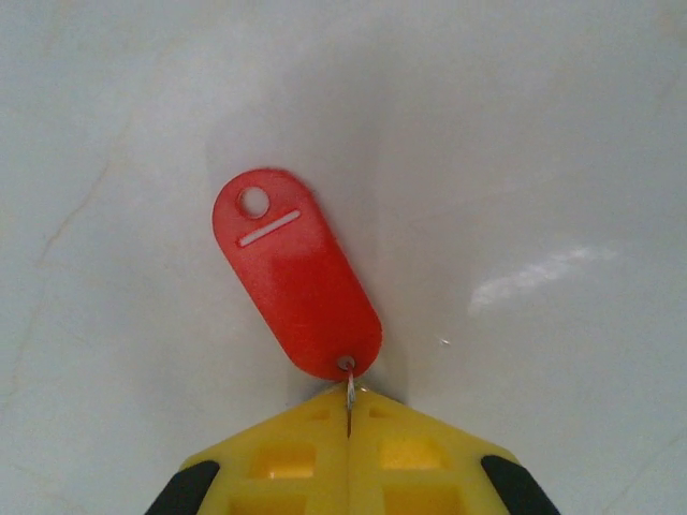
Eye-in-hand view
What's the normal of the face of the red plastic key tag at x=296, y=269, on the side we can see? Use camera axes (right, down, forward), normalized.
(-0.02, 0.23, -0.97)
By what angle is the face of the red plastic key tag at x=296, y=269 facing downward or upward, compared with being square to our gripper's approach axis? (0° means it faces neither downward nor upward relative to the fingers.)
12 deg up
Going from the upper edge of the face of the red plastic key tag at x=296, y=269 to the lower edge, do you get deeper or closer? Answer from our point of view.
Deeper
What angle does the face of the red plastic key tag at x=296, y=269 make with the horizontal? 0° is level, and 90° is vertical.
6 deg
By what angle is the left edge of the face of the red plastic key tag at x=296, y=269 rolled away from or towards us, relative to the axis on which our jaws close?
0 deg
